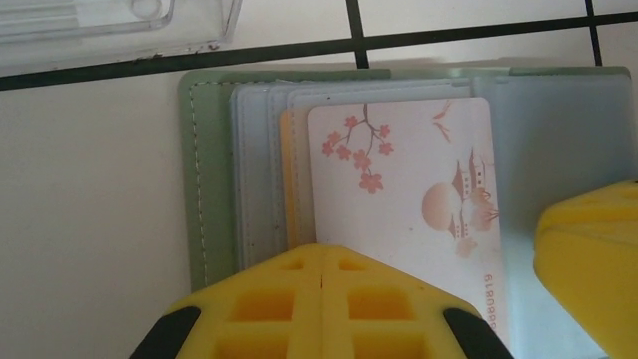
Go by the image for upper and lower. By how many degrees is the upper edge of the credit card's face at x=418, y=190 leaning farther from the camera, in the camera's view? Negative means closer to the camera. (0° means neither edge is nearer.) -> -7
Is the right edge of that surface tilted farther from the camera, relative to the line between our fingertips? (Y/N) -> Y
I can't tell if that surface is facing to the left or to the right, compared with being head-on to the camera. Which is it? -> To the right.
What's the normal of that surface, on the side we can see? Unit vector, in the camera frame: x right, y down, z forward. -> x=0.34, y=0.09, z=-0.94
